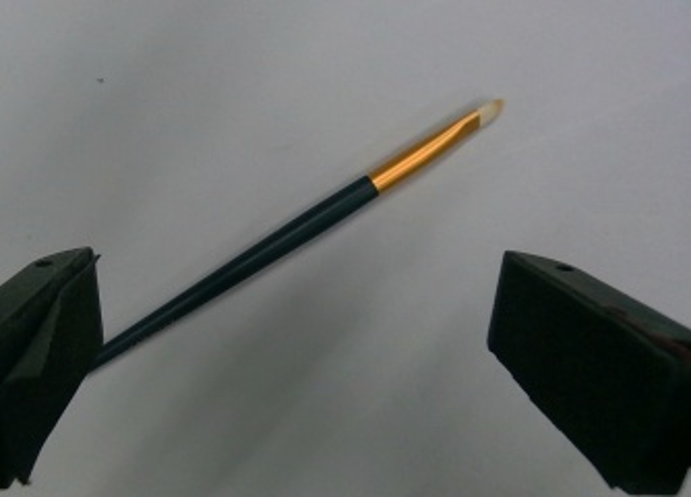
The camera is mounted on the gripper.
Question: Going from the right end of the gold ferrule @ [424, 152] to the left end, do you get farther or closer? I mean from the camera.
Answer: Closer

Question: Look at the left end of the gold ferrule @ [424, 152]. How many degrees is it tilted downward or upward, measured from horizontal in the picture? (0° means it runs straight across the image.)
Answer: 32 degrees downward

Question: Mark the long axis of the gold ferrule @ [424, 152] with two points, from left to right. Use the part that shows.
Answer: [373, 184] and [481, 116]

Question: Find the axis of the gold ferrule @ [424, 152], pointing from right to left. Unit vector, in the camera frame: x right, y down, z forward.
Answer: [-0.84, 0.53, -0.09]

